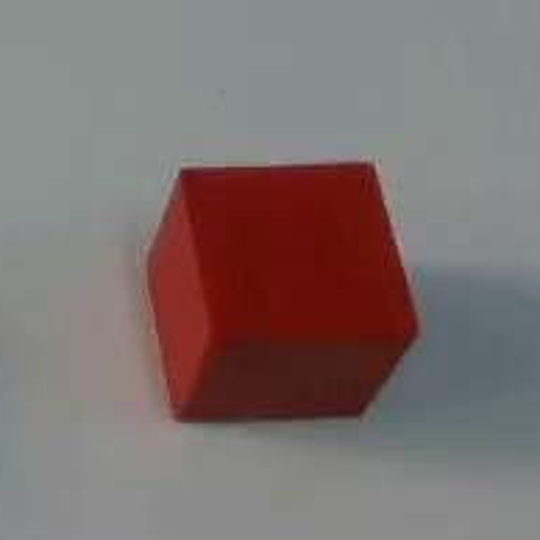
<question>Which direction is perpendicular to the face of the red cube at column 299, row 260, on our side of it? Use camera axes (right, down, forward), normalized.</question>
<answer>x=0.23, y=-0.49, z=-0.84</answer>
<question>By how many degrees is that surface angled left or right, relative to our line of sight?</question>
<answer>16 degrees right</answer>
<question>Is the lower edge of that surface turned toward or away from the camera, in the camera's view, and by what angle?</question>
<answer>30 degrees toward</answer>
